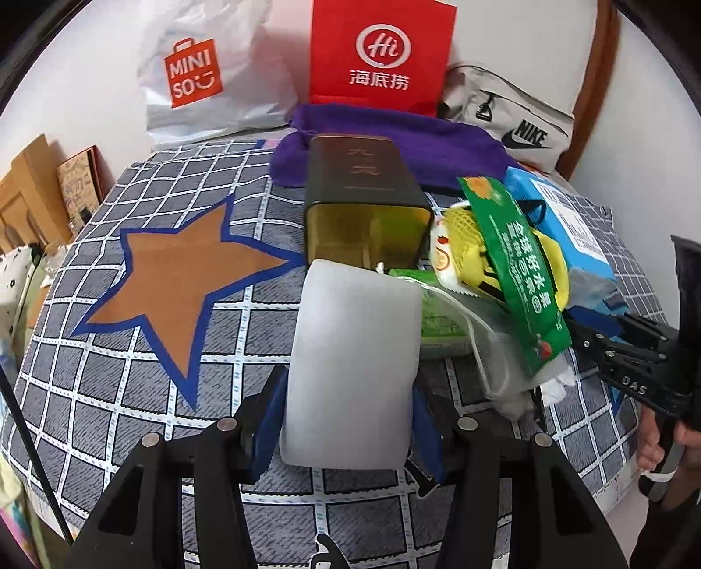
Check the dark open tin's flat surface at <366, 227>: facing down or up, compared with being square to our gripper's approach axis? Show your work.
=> Normal (right, down, forward): (0.08, 0.79, -0.61)
Fingers: (-0.03, -0.19, 0.98)
Result: Down
